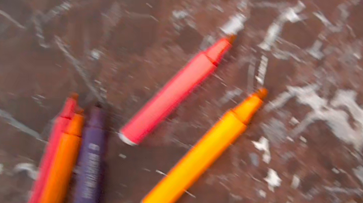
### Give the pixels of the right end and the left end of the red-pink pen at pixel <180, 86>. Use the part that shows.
<235, 33> and <123, 141>

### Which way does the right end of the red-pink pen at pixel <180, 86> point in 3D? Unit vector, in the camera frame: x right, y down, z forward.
x=0.68, y=-0.64, z=-0.35

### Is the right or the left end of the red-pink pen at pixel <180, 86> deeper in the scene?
left

